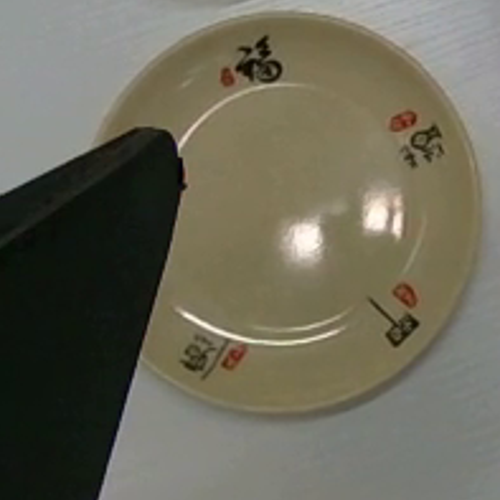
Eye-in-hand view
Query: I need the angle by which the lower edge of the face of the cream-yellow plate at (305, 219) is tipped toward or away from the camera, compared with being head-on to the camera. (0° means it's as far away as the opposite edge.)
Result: 0°.
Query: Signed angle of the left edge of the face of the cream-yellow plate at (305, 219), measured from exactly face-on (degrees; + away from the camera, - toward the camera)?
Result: 7
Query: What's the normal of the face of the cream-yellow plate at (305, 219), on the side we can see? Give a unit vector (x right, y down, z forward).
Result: x=-0.18, y=0.03, z=-0.98
